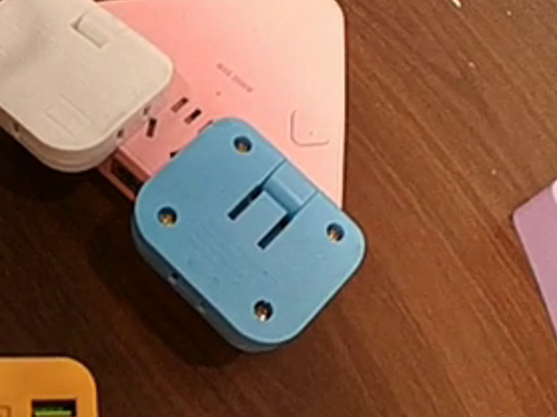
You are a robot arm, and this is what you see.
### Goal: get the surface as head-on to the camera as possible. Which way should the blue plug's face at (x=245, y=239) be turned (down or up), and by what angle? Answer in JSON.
{"turn": "down", "degrees": 20}

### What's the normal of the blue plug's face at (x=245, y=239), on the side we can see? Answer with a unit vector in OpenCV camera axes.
(0.28, -0.38, -0.88)

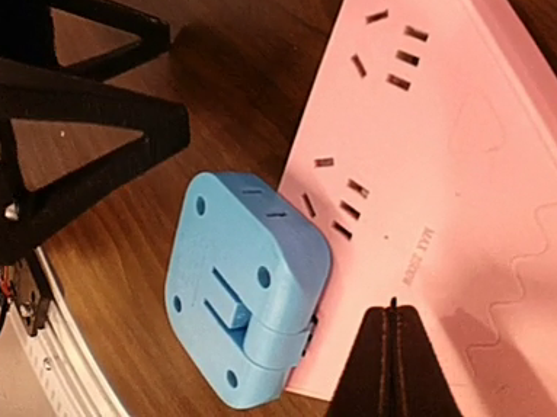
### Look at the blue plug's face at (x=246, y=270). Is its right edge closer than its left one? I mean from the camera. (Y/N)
Y

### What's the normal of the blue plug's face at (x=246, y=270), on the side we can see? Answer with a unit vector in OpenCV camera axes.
(-0.76, 0.05, -0.65)

